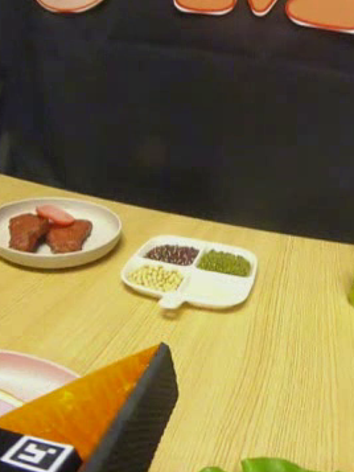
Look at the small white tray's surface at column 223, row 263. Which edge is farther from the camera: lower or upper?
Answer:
upper
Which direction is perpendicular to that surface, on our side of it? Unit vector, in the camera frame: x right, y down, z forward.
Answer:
(0.01, -0.89, -0.45)
